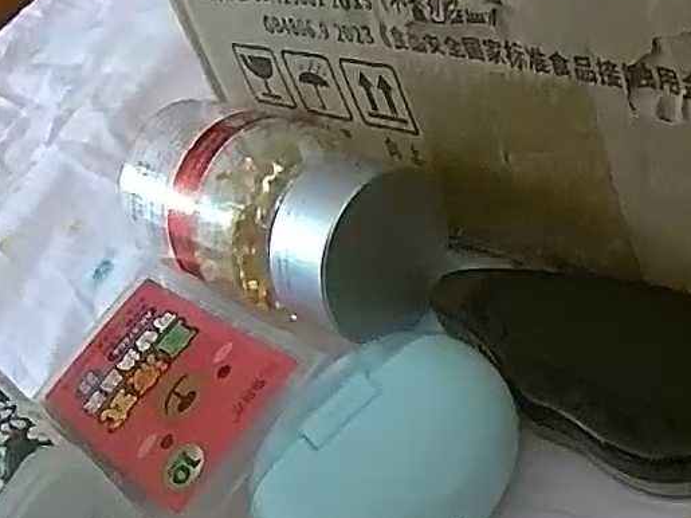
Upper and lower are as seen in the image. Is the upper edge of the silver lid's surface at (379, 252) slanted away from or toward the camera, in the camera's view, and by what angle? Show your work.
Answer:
Normal (right, down, forward): [0.61, 0.22, -0.76]
Result: toward the camera by 16°
